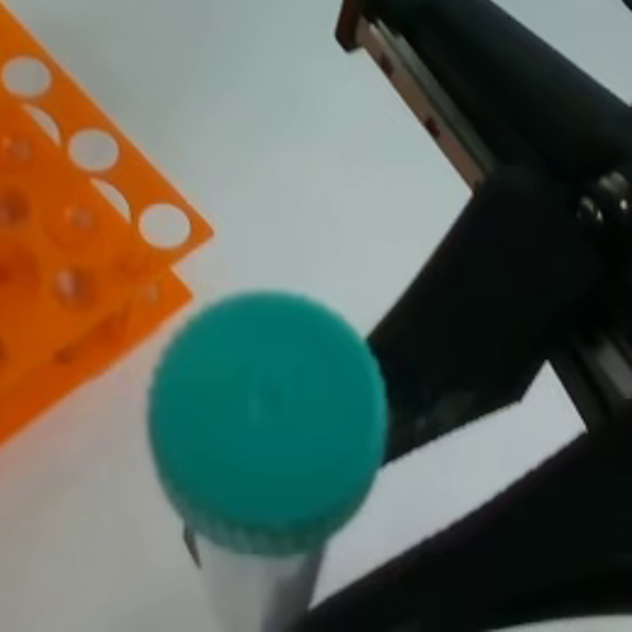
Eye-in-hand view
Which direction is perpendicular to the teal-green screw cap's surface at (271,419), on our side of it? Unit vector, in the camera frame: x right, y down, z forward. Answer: (0.10, -0.33, -0.94)
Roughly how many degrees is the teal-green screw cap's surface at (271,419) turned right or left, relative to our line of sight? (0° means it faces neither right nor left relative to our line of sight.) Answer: Right by 4°.
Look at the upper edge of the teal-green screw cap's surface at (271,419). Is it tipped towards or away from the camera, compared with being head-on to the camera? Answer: Away.
